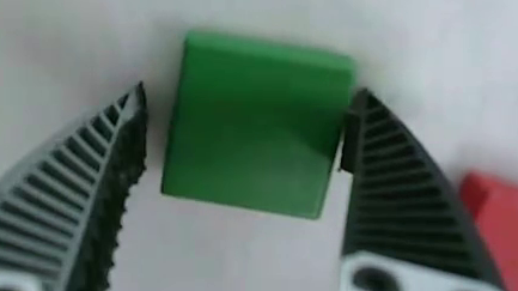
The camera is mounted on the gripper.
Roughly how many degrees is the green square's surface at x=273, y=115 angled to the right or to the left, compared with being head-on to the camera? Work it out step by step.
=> Normal (right, down, forward): (0.12, 0.44, -0.89)
Result: right by 9 degrees
